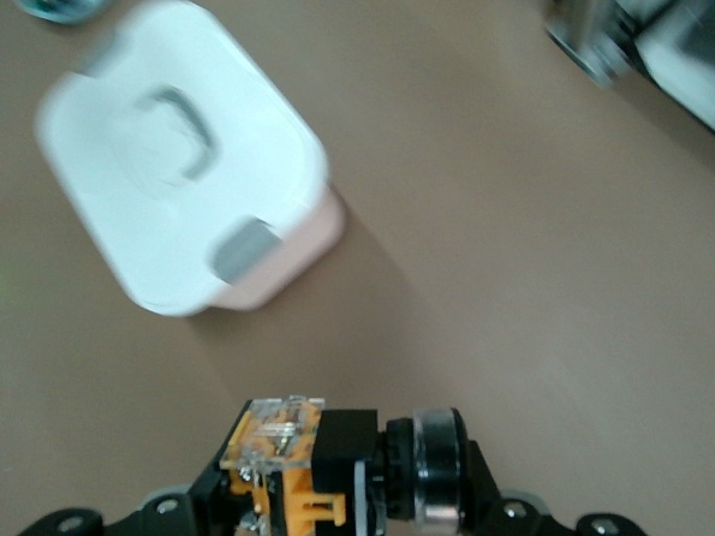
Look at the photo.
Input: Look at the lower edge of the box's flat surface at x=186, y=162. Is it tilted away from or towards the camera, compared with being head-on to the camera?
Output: towards the camera
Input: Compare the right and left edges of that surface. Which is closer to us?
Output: the right edge
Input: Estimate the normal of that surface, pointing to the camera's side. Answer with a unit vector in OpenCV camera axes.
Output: (-0.30, -0.23, -0.92)
